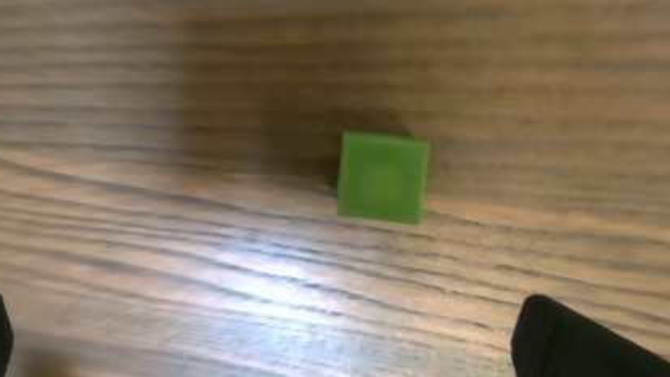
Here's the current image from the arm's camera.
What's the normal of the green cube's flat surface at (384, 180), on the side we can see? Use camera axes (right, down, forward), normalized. (-0.04, 0.19, -0.98)
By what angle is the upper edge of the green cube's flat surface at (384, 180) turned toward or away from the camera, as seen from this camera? Toward by 10°.
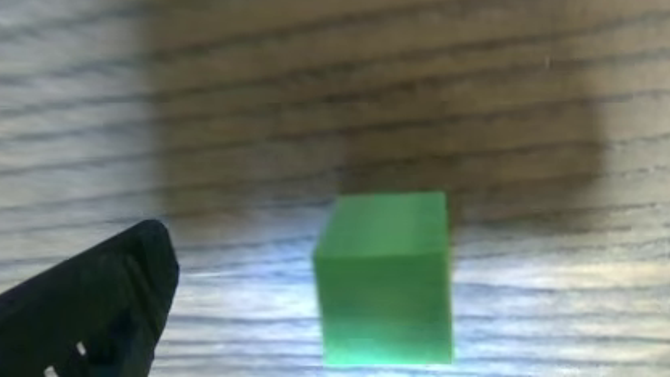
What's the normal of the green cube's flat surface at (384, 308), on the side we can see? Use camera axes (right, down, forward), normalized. (-0.18, 0.37, -0.91)
